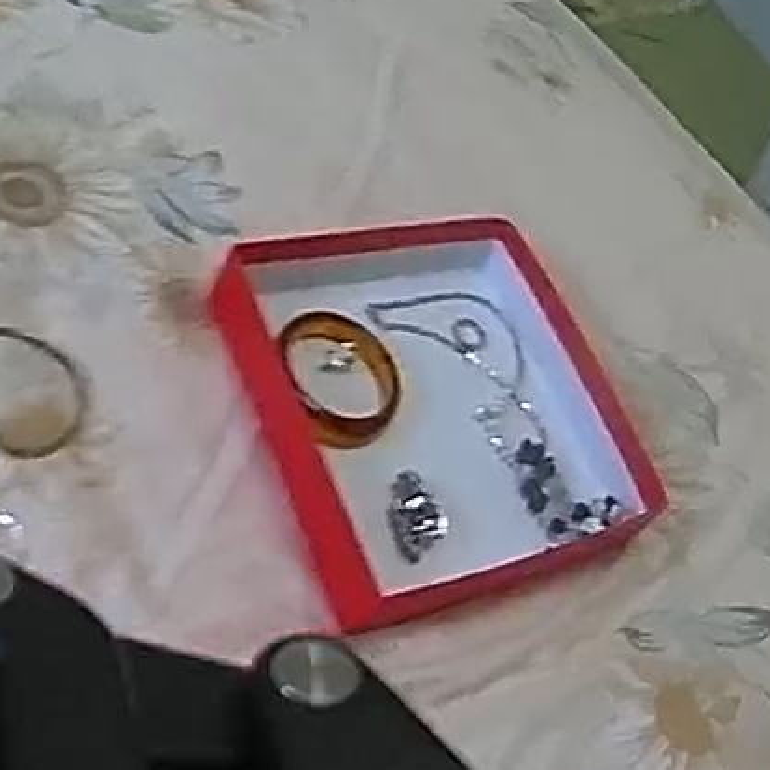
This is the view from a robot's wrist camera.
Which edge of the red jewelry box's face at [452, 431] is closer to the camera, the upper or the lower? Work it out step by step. Normal (right, down, forward): [0.44, -0.60, -0.67]
Result: lower
